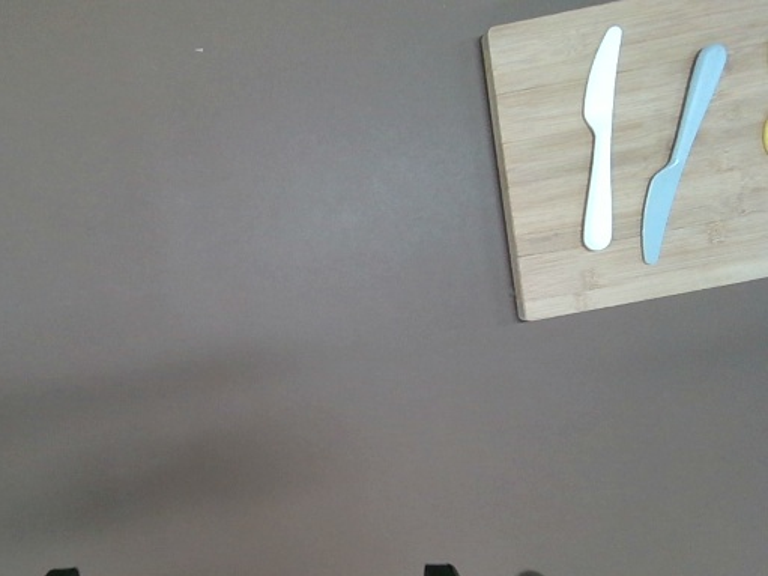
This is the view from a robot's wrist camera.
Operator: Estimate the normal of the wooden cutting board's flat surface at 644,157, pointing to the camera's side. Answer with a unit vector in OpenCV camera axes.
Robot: (0.16, 0.01, -0.99)
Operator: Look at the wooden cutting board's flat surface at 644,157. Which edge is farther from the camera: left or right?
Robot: the right edge
